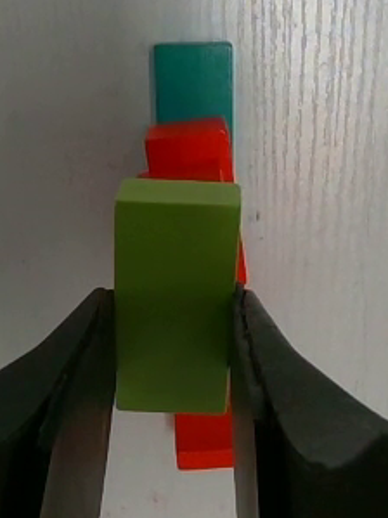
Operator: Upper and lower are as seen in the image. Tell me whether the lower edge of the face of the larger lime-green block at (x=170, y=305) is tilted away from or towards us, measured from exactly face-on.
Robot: away
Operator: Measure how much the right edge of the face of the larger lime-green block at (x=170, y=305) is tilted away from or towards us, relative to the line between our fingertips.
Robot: away by 1°
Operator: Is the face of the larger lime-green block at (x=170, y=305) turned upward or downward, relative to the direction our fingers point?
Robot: up
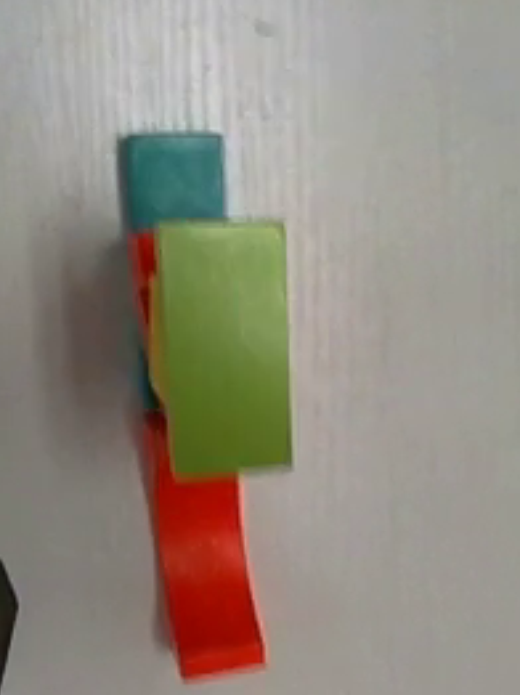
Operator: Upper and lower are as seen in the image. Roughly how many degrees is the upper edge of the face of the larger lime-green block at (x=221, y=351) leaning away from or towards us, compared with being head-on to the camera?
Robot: towards by 6°
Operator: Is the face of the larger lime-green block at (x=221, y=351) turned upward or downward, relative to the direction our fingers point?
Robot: up
